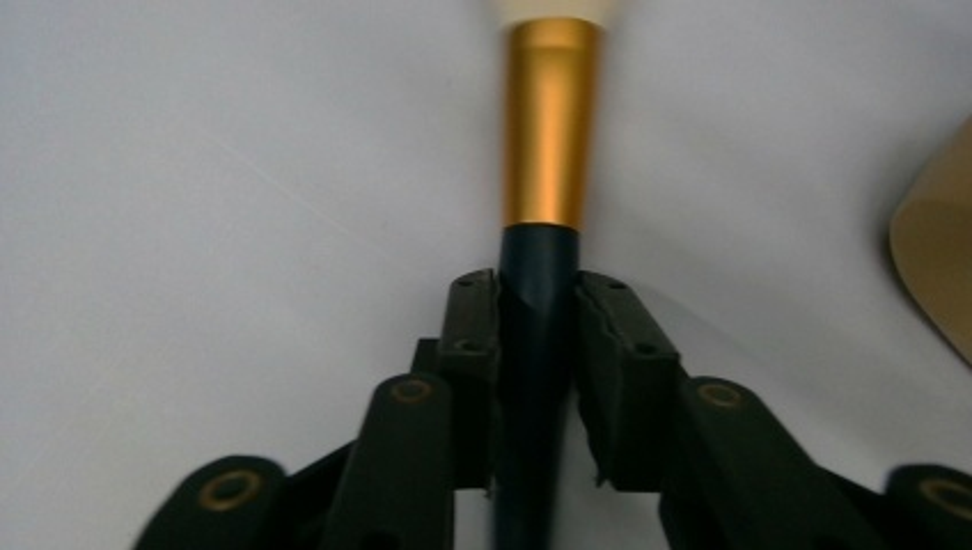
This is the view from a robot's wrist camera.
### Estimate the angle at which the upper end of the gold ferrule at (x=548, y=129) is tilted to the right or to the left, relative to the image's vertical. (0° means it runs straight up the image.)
4° right

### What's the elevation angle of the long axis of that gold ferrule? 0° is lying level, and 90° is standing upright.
8°

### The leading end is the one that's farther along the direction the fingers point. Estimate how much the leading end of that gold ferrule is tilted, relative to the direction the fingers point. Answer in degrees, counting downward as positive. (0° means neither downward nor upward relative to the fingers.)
-71

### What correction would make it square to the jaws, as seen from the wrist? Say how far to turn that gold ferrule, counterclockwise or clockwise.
Turn it 5° CCW

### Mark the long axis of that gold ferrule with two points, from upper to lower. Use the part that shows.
(x=557, y=18) and (x=540, y=228)

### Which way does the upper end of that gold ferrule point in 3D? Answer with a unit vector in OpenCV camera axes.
[0.08, -1.00, 0.01]

